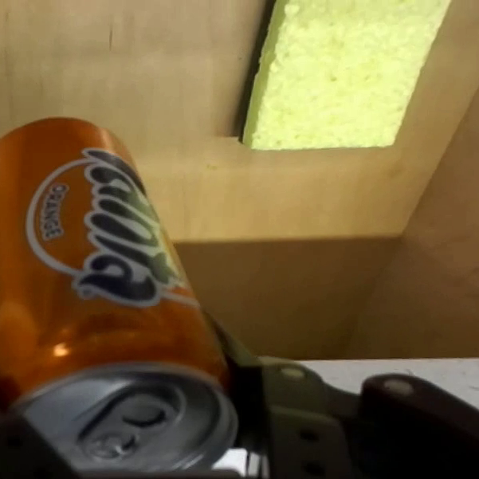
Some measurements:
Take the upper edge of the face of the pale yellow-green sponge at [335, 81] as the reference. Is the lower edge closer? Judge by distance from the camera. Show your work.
Normal (right, down, forward): (0.30, 0.54, -0.79)
Result: no
